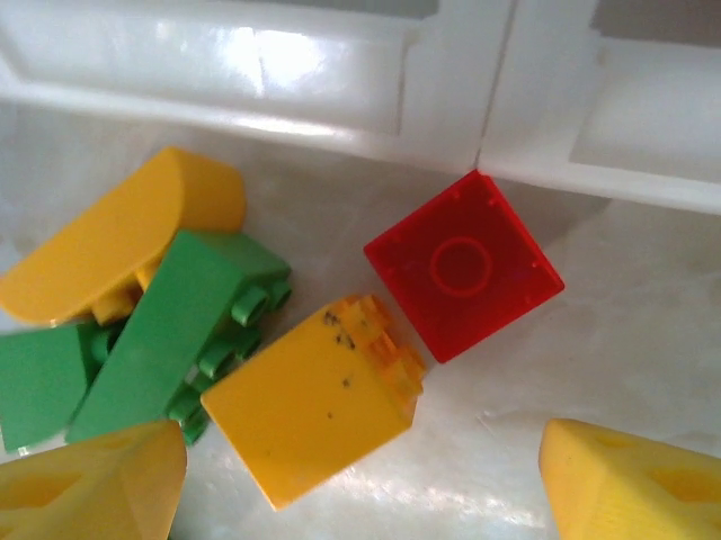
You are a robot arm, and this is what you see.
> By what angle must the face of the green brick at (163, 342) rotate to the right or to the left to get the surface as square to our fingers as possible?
turn it right by 11°
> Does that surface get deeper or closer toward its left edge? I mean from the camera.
deeper
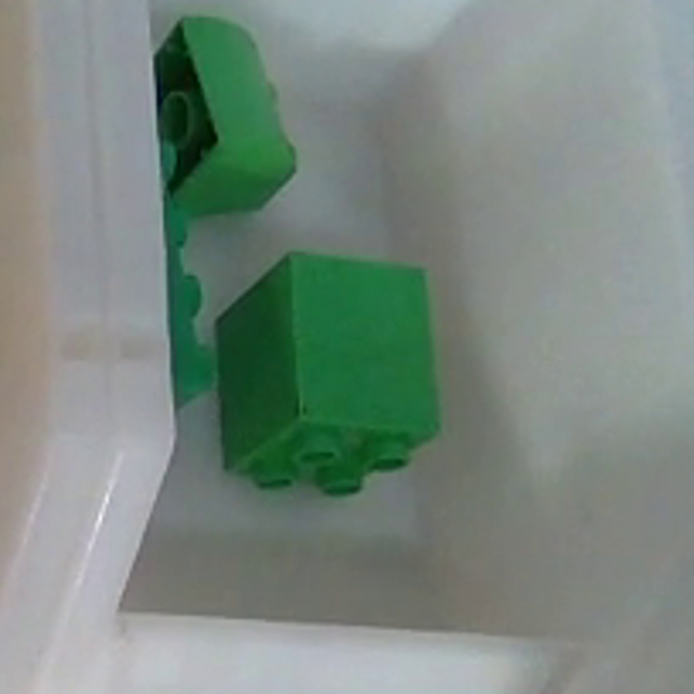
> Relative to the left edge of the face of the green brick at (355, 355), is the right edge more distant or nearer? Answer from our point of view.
more distant
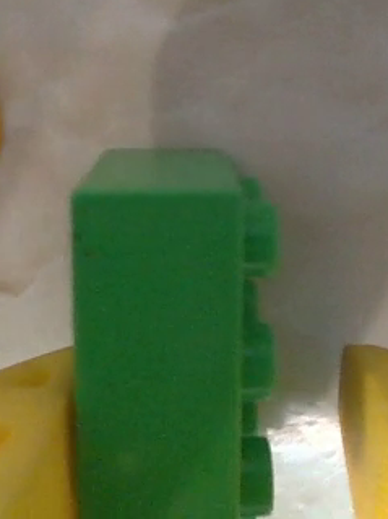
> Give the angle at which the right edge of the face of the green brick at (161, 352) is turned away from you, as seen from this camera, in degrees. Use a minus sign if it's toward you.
-5
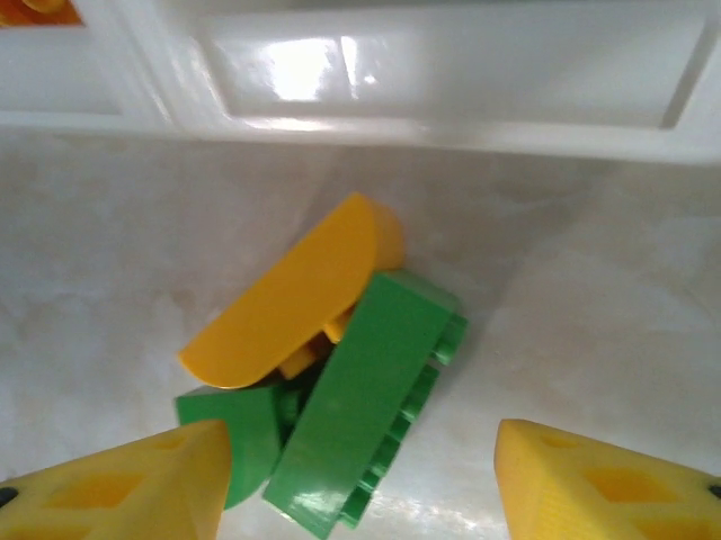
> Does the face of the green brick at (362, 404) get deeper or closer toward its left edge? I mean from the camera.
deeper
